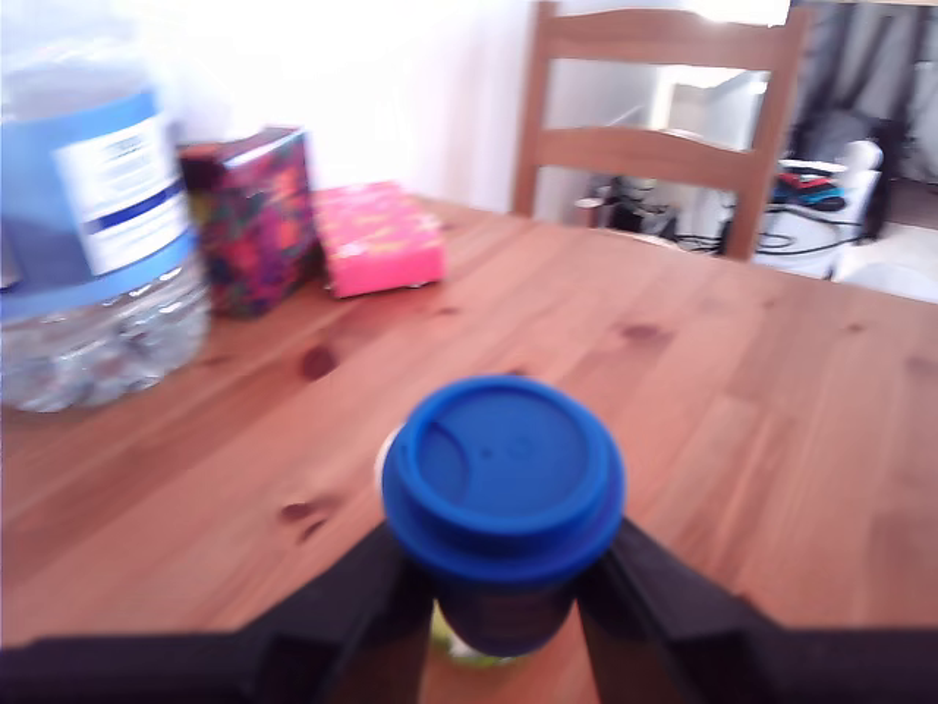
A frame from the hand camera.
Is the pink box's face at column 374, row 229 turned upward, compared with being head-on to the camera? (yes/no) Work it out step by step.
Normal (right, down, forward): [-0.03, -0.83, -0.55]
Result: yes
